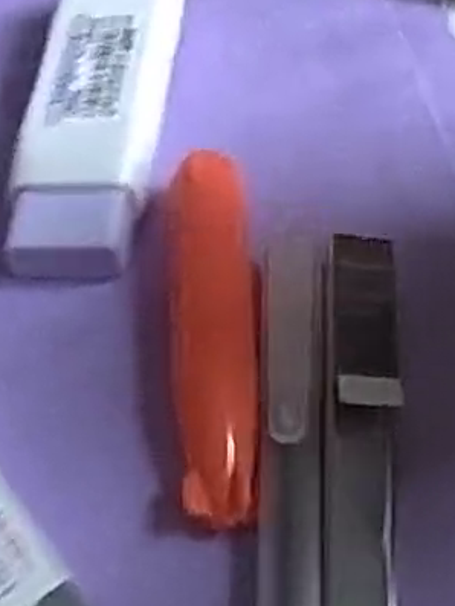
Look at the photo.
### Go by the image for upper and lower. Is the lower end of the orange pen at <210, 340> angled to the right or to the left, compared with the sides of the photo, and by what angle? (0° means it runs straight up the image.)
To the right by 3°

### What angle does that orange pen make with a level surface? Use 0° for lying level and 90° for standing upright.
5°

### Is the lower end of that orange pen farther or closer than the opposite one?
Closer

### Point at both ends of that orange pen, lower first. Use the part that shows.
<222, 532> and <201, 150>

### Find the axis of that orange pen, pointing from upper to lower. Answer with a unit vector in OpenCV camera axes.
x=0.06, y=0.86, z=-0.50

